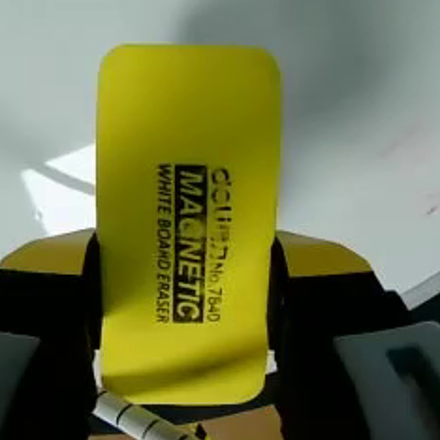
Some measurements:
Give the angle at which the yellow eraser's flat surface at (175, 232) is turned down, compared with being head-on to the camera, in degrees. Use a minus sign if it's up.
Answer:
16
